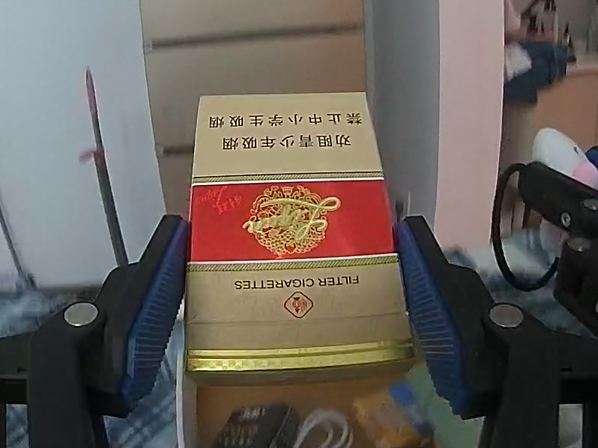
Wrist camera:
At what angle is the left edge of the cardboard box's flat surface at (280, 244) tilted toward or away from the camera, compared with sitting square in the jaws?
Away by 1°

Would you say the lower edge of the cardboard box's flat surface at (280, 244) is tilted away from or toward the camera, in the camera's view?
Toward

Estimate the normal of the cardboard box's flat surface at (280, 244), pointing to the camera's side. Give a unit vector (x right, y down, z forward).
[0.00, -0.42, -0.91]

